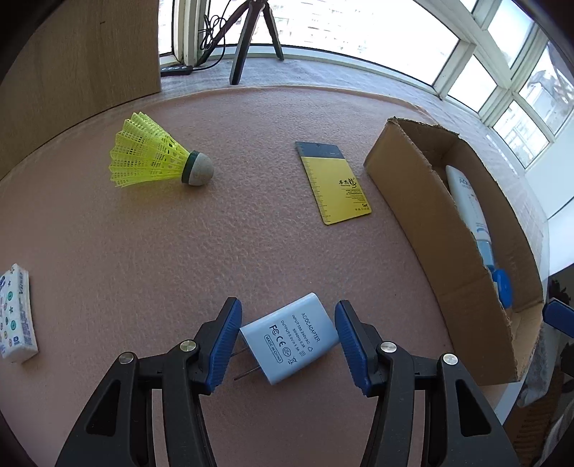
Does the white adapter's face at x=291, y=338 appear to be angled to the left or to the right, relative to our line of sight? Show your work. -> Normal (right, down, forward): [0.21, -0.50, -0.84]
Result: To the right
